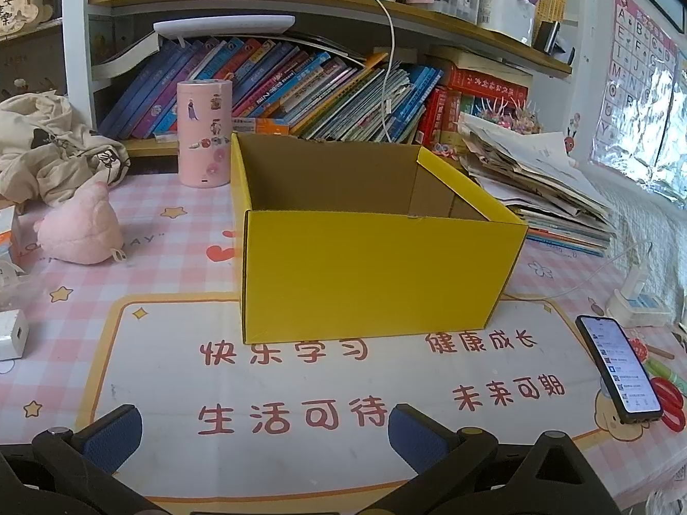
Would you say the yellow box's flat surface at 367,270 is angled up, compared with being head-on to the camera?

no

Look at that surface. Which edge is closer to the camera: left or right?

the left edge

